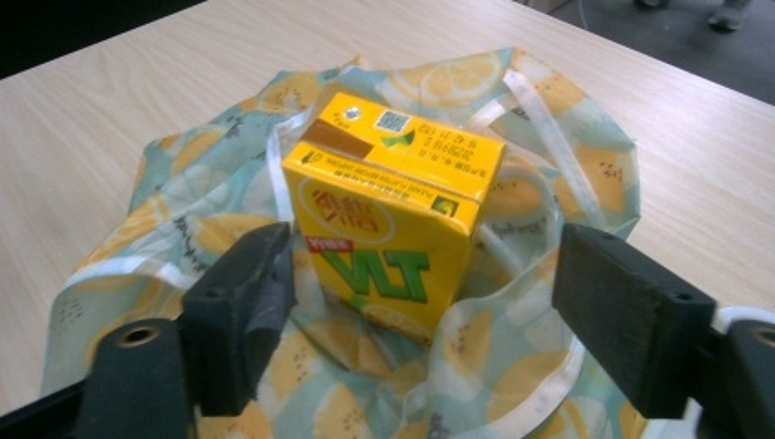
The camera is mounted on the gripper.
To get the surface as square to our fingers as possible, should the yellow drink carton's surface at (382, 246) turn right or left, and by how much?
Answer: turn it right by 27 degrees
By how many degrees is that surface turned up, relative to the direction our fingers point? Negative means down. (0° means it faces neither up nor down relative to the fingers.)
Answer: -32
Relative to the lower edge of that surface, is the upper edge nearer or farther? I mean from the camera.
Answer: nearer
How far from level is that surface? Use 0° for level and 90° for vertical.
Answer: 86 degrees
